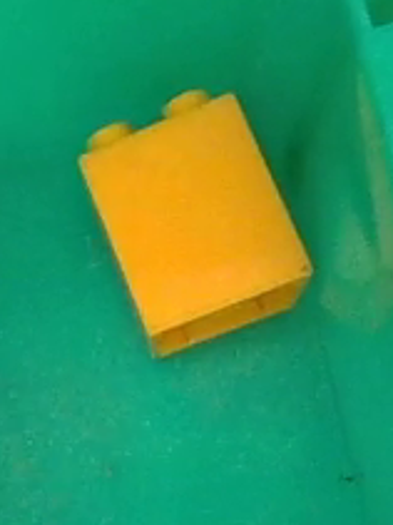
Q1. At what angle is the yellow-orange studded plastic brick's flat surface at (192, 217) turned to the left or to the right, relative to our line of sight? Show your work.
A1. Normal (right, down, forward): (-0.01, -0.20, -0.98)
Result: 1 deg left.

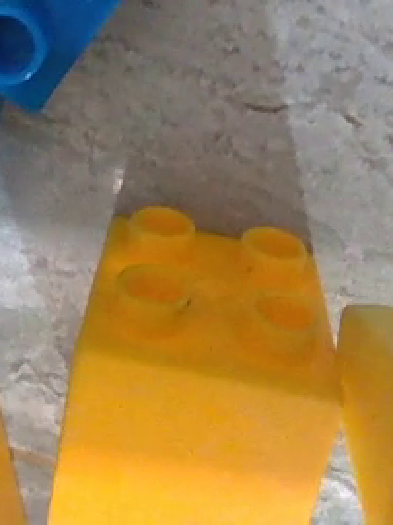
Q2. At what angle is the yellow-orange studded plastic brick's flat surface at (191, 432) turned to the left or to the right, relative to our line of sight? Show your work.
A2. Normal (right, down, forward): (0.00, 0.45, -0.89)
Result: 1 deg left.

